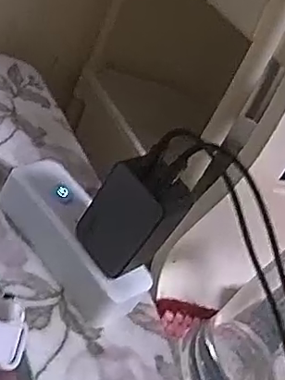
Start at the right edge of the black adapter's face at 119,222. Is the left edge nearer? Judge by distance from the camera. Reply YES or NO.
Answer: NO
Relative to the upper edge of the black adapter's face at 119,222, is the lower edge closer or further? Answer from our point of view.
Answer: Further
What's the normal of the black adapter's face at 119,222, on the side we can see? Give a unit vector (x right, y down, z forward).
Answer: x=-0.55, y=0.20, z=-0.81
